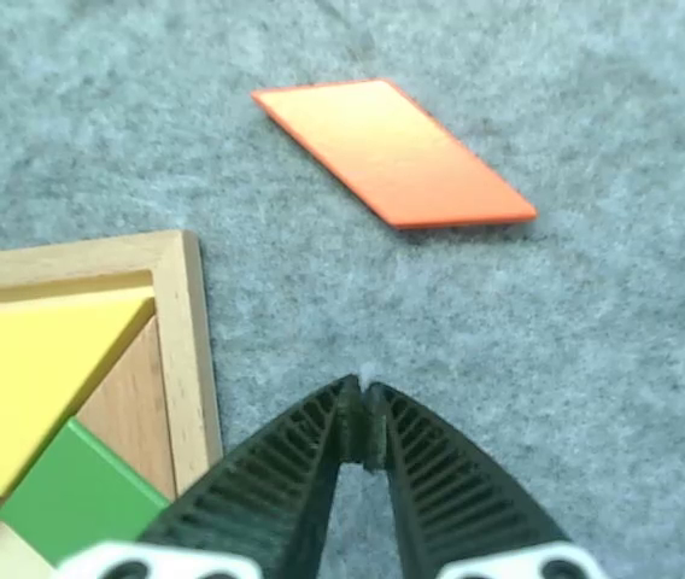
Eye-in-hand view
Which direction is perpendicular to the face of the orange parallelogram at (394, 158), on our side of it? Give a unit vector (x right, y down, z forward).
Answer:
x=-0.21, y=0.01, z=-0.98
